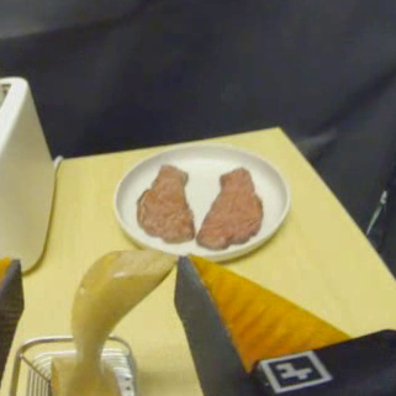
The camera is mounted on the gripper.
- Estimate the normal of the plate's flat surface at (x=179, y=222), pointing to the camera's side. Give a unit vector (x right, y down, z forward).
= (-0.03, -0.72, -0.69)
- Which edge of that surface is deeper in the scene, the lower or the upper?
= The upper edge.
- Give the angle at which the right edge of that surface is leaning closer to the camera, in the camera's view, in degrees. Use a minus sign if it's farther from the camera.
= 4
